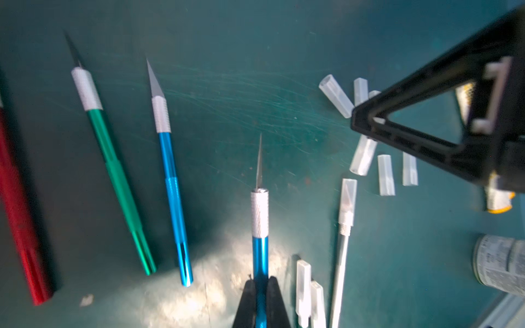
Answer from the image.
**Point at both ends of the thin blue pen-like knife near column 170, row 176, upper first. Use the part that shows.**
column 152, row 59 and column 188, row 286

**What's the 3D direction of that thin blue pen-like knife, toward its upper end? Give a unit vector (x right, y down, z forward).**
x=-0.14, y=-0.99, z=-0.01

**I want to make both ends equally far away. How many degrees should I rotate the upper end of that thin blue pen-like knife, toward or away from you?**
0°

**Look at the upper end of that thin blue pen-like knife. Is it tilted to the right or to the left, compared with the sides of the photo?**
Left

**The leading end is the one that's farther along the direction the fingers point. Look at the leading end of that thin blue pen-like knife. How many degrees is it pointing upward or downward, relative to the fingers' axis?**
67° up

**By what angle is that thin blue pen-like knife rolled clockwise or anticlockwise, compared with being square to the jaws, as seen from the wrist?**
8° anticlockwise

